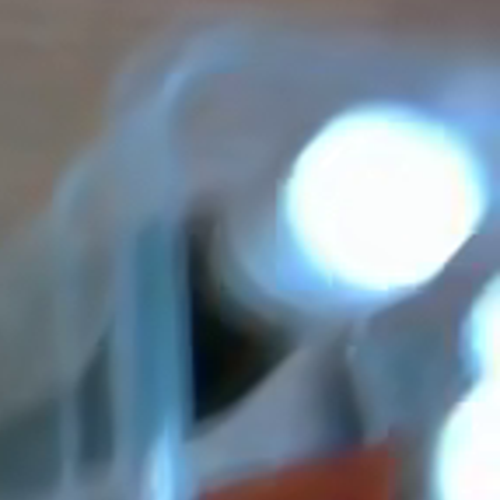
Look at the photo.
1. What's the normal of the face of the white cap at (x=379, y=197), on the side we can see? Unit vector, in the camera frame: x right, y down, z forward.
(0.56, -0.32, -0.77)
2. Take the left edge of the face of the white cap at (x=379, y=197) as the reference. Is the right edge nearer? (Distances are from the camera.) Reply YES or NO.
NO
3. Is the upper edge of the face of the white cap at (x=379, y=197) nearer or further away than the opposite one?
Further away
